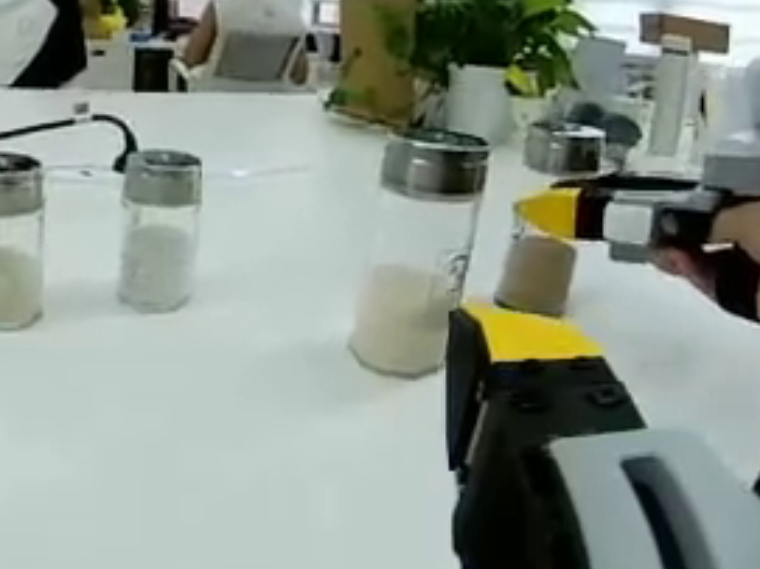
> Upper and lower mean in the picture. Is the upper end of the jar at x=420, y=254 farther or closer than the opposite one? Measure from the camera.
Closer.
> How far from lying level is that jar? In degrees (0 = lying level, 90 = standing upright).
87°.
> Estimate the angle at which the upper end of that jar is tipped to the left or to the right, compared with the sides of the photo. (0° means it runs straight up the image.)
To the right by 13°.
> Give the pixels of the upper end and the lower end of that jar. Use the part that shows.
x=443, y=132 and x=389, y=374
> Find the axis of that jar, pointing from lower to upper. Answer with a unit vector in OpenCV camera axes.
x=0.19, y=-0.91, z=-0.36
